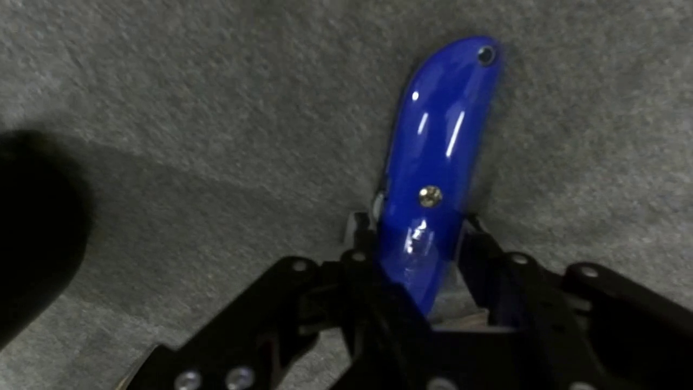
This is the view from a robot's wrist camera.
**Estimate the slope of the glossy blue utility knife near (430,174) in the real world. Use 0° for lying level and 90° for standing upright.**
2°

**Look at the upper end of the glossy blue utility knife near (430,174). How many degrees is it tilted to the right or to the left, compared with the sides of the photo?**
12° right

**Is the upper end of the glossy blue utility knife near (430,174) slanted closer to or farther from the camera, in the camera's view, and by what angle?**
18° closer

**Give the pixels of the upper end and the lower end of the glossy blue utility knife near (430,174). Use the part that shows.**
(460,33) and (402,307)

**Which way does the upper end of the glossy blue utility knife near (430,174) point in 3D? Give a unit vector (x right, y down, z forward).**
[0.12, -0.92, -0.36]

